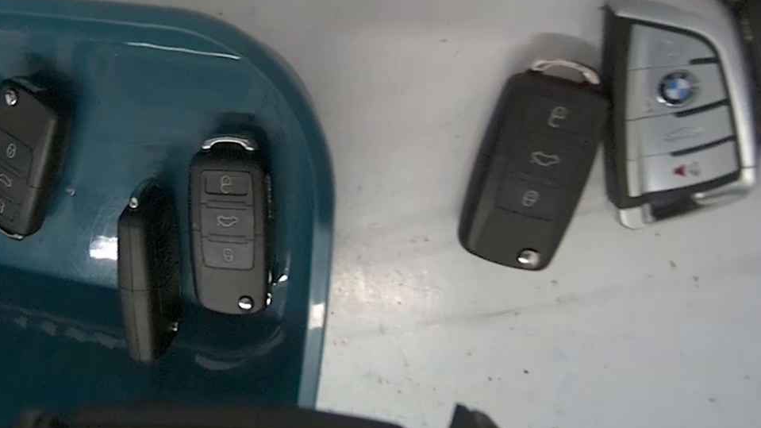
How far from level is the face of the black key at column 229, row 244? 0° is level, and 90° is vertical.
4 degrees.
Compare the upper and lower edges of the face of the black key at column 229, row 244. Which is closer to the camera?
The upper edge.
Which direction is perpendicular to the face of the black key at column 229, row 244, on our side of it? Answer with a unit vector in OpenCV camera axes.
x=0.04, y=0.33, z=-0.94
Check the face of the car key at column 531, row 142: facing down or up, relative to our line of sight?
Down.
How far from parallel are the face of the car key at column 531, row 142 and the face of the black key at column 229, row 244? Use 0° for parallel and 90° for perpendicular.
2 degrees.
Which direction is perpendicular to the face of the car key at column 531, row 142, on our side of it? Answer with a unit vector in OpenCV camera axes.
x=0.00, y=0.34, z=-0.94
